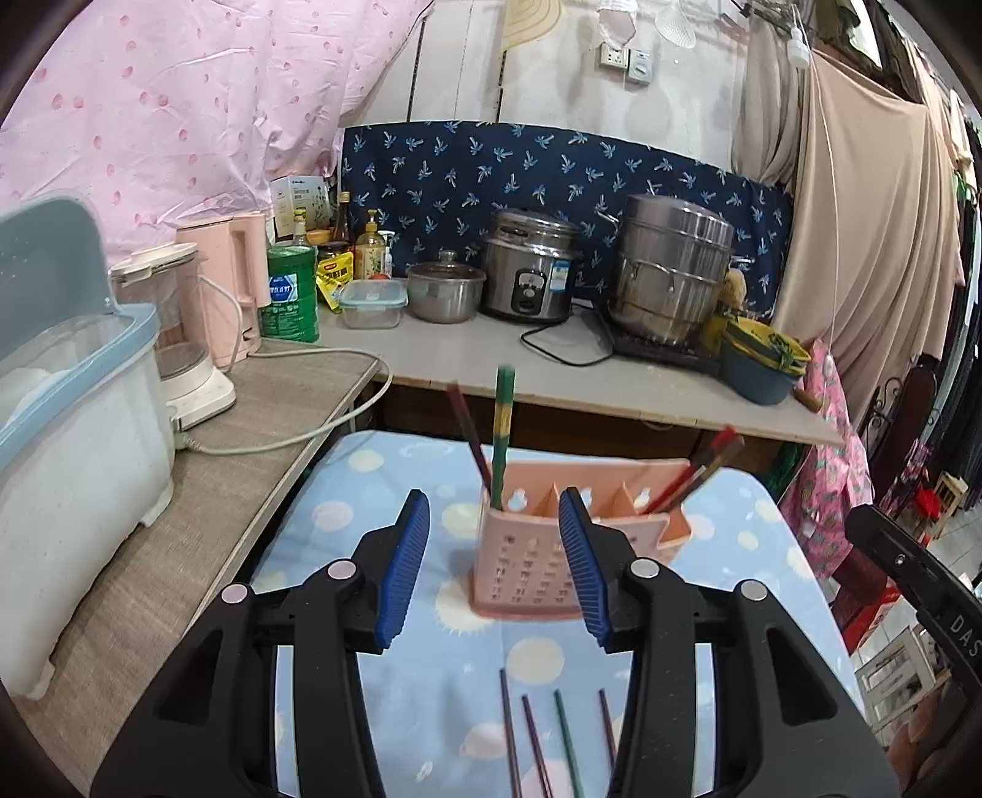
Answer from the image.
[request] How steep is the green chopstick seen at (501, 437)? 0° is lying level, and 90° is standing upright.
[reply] 83 degrees.
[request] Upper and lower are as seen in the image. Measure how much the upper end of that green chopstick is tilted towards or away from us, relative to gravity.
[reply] 6 degrees towards.
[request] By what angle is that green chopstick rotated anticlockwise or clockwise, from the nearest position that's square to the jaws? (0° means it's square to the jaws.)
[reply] 2 degrees clockwise.
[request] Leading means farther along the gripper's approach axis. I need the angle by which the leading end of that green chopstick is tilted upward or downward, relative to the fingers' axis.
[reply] 69 degrees down.
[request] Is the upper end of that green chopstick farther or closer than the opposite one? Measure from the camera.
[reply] Closer.
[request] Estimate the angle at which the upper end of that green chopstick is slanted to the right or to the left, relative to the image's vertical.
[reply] 5 degrees right.
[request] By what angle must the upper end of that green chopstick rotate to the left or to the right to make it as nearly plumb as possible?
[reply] Turn it 3 degrees right.
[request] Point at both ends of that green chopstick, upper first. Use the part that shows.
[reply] (506, 364) and (495, 510)
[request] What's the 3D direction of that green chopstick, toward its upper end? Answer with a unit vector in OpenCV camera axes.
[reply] (0.04, -0.81, -0.59)
